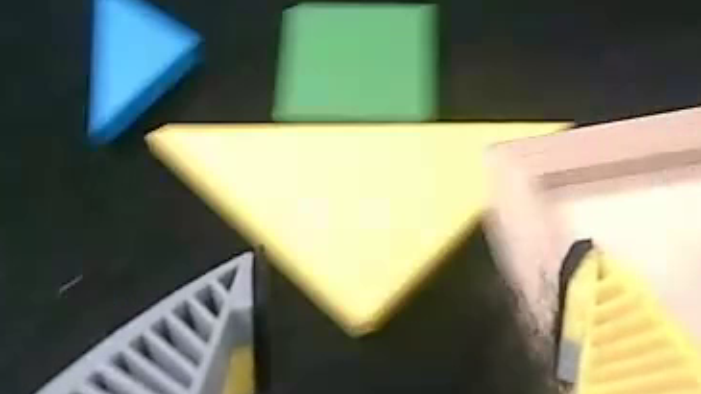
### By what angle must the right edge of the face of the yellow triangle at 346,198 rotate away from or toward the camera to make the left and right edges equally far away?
Turn it 5° away from the camera

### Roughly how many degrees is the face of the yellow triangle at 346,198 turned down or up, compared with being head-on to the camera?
25° up

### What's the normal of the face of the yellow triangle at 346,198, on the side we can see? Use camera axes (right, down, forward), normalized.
[-0.07, -0.43, -0.90]

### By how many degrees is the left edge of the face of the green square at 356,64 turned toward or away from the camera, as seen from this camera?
4° away

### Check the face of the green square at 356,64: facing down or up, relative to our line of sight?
Up

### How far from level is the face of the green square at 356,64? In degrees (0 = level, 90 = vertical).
1°

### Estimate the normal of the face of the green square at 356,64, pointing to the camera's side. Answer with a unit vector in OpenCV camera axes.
[-0.06, -0.42, -0.90]

